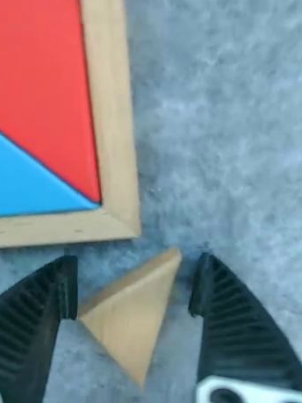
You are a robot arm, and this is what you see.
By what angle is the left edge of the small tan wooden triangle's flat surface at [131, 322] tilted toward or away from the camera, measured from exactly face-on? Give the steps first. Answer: Normal (right, down, forward): [0.06, 0.34, -0.94]
Result: 0 deg
